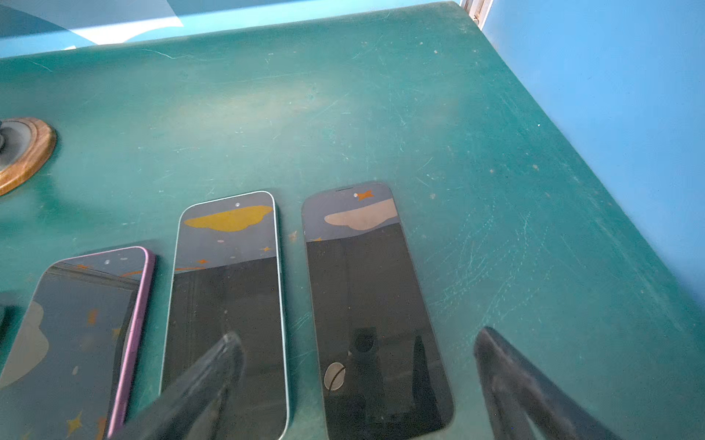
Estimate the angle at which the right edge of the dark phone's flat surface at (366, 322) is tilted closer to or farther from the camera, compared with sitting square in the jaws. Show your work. Normal (right, down, forward): (-0.03, -0.44, -0.90)
Line between the fingertips: (1.00, 0.00, 0.00)
Result: 2° closer to the camera
